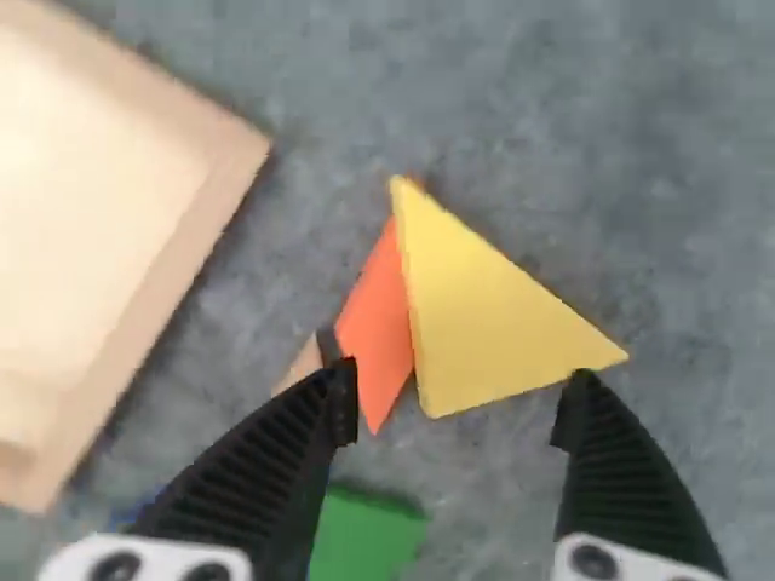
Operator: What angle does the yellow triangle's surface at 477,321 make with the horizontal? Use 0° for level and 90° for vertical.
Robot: 5°
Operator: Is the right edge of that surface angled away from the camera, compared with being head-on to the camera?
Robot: yes
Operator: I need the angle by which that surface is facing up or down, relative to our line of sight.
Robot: 18° down
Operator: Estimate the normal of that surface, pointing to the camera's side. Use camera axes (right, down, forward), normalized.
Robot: [0.12, 0.25, -0.96]
